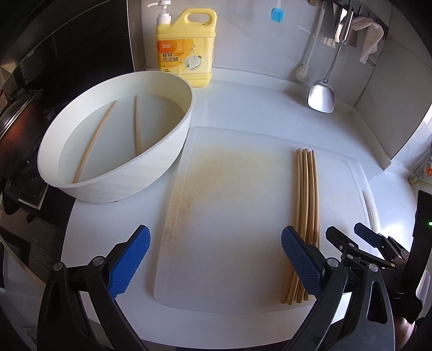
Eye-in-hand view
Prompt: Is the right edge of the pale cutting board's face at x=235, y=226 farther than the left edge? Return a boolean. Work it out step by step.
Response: Normal (right, down, forward): [0.08, -0.55, -0.83]
Result: True

